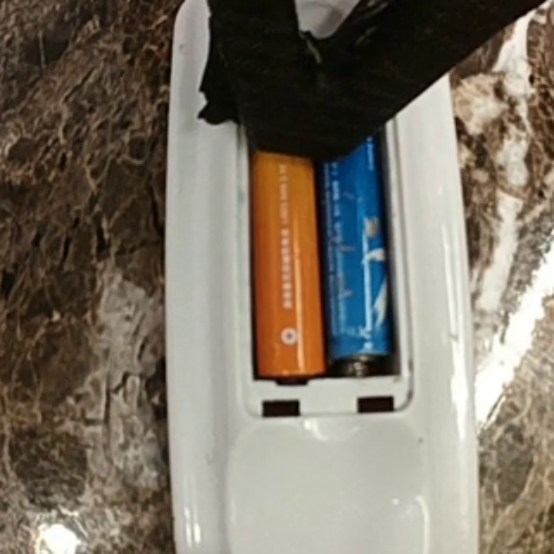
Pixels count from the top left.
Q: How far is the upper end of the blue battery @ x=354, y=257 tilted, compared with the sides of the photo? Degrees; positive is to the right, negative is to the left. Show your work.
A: Ends: upper x=346, y=140; lower x=361, y=375
Result: -4
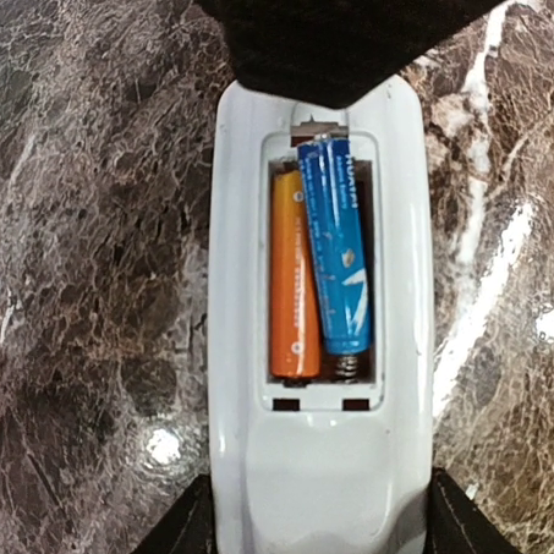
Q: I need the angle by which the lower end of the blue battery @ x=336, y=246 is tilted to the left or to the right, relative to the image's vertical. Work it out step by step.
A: Ends: lower x=349, y=354; upper x=322, y=138
Result: Right by 7 deg.
